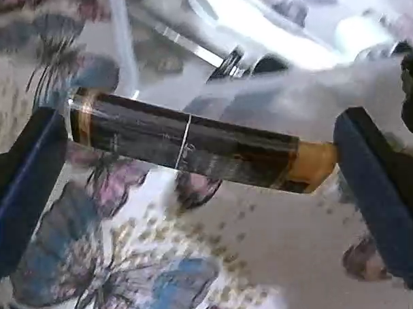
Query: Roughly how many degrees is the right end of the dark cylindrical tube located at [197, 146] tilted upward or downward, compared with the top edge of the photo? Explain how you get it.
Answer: Ends: right [333, 175]; left [63, 107]
Result: down by 14°
